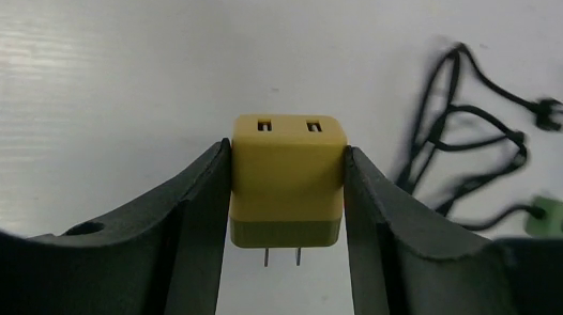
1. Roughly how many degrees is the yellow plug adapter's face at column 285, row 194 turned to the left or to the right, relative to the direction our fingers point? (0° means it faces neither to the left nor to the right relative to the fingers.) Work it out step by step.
Normal (right, down, forward): x=0.04, y=0.48, z=-0.88
Fingers: x=0.05, y=-0.85, z=0.53
Result: 7° right
